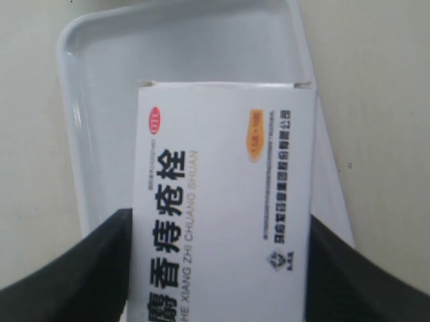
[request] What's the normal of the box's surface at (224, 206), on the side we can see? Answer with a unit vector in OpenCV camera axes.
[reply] (-0.20, -0.02, -0.98)
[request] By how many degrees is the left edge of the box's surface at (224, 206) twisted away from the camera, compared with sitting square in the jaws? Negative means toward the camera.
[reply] 12
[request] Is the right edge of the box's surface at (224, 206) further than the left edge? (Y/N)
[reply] N
